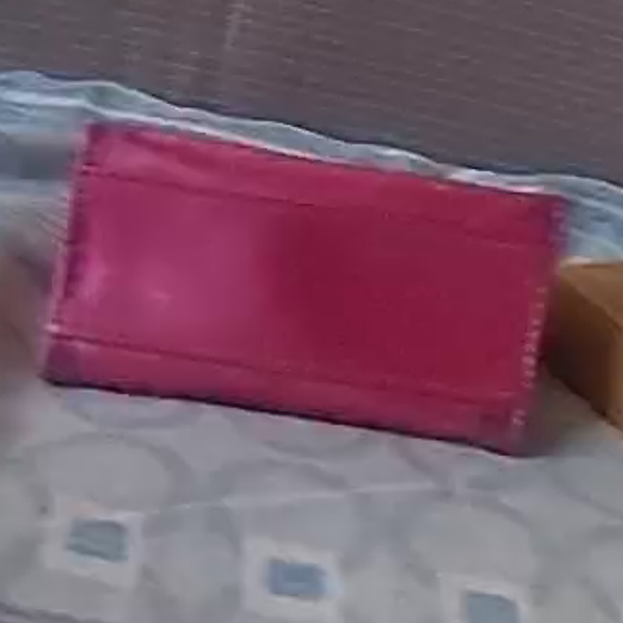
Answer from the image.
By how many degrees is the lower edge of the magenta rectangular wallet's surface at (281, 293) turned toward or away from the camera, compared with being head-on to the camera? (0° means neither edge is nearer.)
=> Toward the camera by 2°.
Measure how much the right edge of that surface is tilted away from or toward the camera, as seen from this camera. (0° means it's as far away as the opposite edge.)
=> Away from the camera by 3°.
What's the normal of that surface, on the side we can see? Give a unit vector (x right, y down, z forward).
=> x=0.08, y=-0.02, z=-1.00
